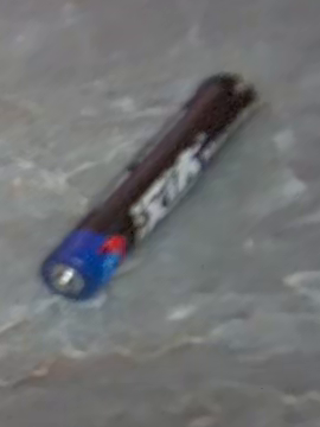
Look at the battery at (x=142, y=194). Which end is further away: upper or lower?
The upper end.
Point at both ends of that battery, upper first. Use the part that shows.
(x=242, y=78) and (x=56, y=293)
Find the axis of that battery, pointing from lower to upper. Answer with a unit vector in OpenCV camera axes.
[0.47, -0.63, 0.61]
